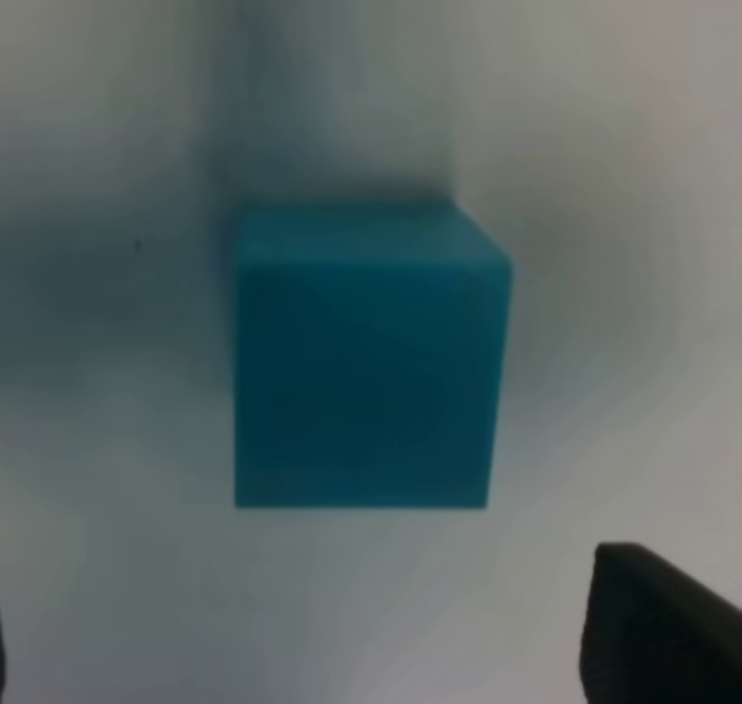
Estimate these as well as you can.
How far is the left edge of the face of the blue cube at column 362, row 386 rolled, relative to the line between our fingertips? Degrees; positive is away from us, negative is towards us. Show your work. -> Normal (right, down, forward): [0.14, 0.30, -0.94]
Line between the fingertips: [0.99, -0.01, 0.10]
Result: -2
